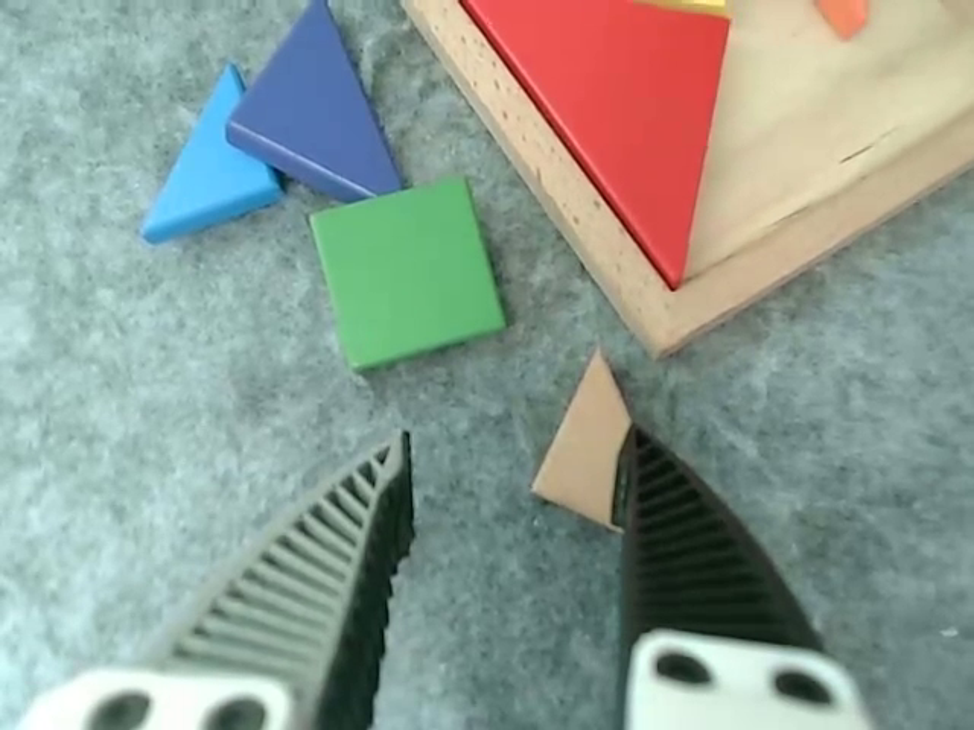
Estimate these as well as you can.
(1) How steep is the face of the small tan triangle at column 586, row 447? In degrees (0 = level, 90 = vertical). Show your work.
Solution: Normal (right, down, forward): x=-0.03, y=-0.09, z=-1.00
Up: x=-0.03, y=-0.12, z=-0.99
Result: 2 degrees
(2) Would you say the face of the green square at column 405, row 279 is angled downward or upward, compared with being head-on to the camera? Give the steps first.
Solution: Normal (right, down, forward): x=0.04, y=-0.09, z=-1.00
Result: upward
